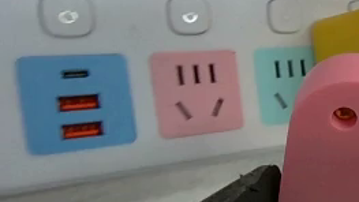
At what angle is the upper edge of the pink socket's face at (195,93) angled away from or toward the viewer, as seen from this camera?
Away from the viewer by 4°
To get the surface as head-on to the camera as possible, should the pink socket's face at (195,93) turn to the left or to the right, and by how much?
Turn it to the left by 16°
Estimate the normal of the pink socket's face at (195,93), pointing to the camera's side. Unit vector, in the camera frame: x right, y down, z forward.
(0.25, -0.06, -0.97)
